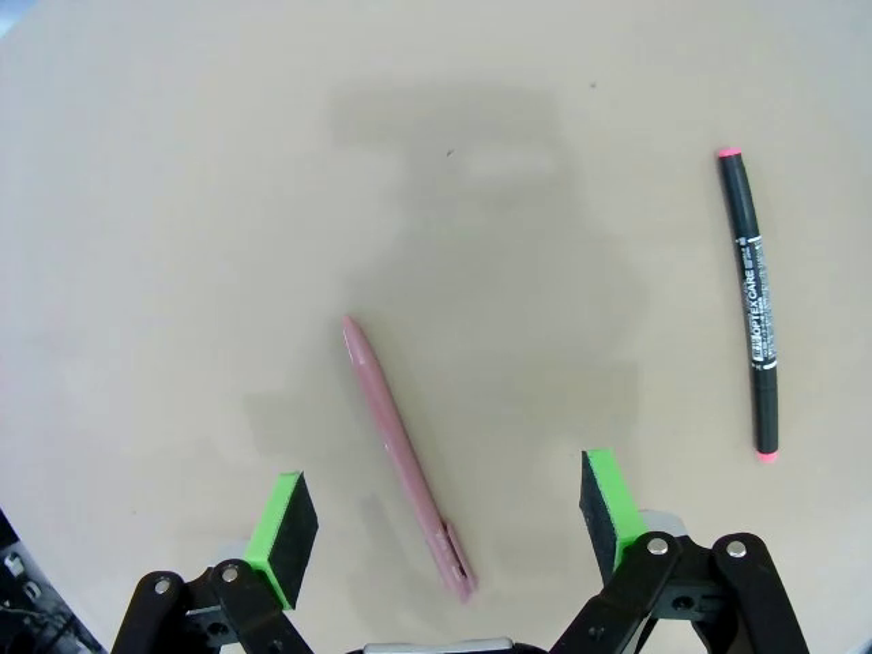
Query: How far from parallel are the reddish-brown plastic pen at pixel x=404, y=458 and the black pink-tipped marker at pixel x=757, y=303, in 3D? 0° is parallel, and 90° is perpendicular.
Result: 1 deg
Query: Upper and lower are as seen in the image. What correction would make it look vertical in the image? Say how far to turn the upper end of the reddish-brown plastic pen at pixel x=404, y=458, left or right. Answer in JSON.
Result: {"turn": "right", "degrees": 23}
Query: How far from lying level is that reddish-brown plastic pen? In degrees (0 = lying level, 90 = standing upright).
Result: 0 deg
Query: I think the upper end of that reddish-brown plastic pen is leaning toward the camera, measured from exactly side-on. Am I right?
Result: yep
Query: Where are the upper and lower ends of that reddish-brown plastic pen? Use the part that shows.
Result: x=347, y=316 and x=466, y=599
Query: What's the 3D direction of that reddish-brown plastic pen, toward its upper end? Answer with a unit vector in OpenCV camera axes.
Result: [-0.32, -0.92, -0.22]
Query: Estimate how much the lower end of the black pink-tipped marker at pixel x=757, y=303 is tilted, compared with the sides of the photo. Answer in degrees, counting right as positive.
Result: 7
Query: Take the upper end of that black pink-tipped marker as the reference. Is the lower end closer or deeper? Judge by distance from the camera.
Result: deeper
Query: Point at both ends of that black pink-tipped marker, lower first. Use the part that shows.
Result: x=767, y=459 and x=726, y=149
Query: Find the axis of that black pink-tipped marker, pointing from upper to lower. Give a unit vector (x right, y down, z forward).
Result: [0.31, 0.92, 0.22]
